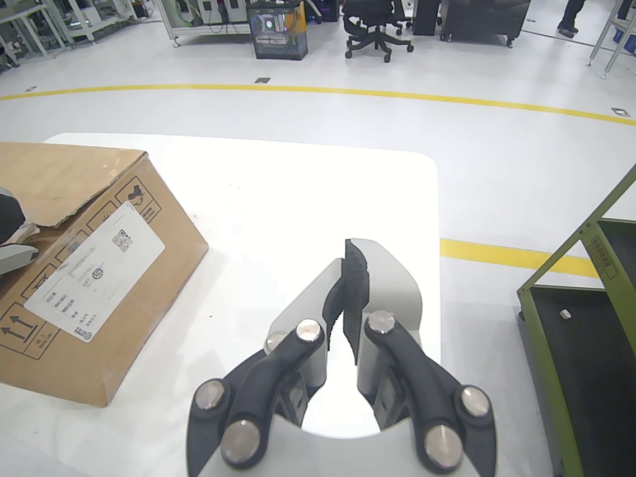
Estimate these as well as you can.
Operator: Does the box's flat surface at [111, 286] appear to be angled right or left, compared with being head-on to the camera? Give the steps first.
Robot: Normal (right, down, forward): (0.94, 0.15, -0.29)
Result: Right
